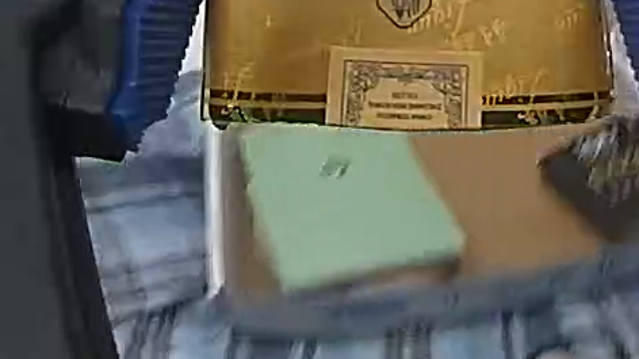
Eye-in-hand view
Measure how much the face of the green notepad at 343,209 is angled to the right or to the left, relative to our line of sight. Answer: Left by 4 degrees
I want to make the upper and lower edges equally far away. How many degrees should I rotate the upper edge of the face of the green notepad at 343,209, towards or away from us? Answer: Turn it towards us by 40 degrees
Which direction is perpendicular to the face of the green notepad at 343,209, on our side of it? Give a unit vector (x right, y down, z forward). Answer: [-0.07, -0.67, -0.74]
